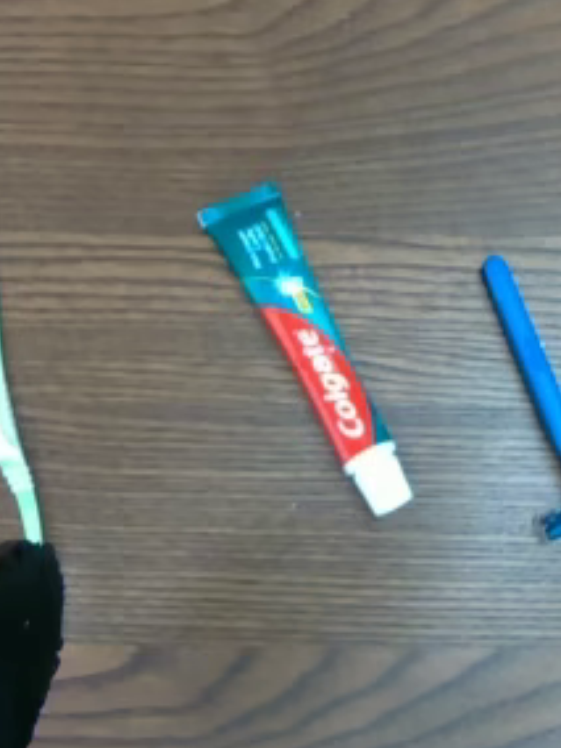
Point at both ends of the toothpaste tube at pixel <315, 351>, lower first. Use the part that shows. <397, 506> and <232, 195>
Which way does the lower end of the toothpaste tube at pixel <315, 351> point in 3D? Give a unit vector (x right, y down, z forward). x=0.43, y=0.84, z=-0.32
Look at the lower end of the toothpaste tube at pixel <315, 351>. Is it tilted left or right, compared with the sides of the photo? Right
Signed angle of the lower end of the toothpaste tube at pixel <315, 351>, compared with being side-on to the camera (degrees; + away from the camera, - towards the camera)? -20
